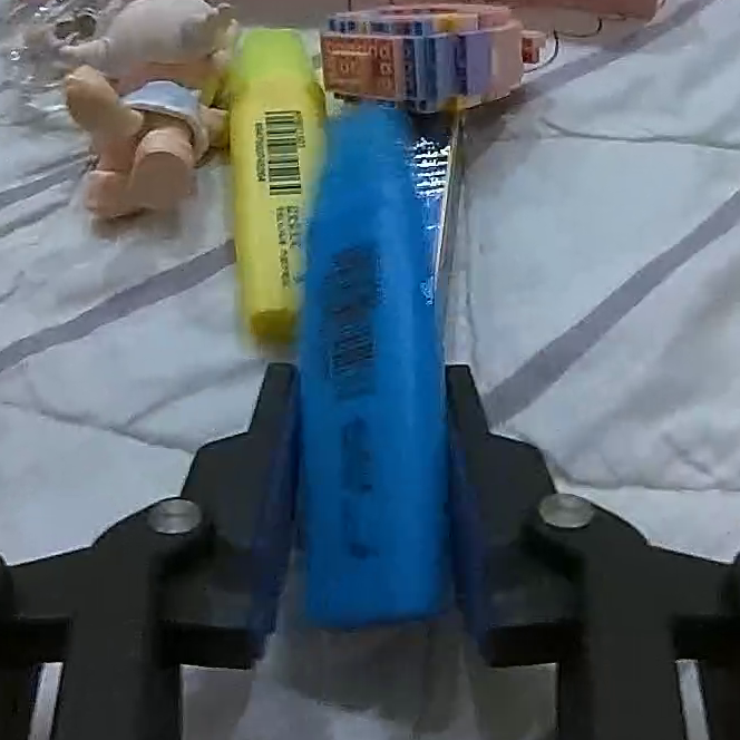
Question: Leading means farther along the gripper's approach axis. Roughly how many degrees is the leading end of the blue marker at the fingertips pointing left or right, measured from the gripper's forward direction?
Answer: left by 2 degrees

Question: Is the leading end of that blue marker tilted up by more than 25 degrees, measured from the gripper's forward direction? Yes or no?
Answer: yes

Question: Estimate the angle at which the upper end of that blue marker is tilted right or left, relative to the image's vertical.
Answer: left by 2 degrees

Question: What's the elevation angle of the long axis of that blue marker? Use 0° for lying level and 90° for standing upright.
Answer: 6 degrees

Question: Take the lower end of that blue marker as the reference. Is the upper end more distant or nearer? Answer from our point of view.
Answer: more distant

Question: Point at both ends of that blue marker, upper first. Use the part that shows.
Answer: (360, 105) and (379, 626)

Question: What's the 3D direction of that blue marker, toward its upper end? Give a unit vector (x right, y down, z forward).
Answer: [-0.03, -0.90, 0.43]

